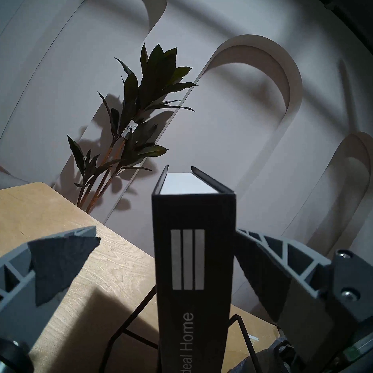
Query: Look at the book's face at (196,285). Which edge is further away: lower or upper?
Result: The lower edge
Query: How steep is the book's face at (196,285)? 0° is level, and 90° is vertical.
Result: 90°
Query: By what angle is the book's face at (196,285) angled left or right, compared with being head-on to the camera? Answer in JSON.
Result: {"direction": "right", "degrees": 5}
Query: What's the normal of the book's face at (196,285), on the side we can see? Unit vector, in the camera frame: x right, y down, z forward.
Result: (0.04, 0.17, -0.99)
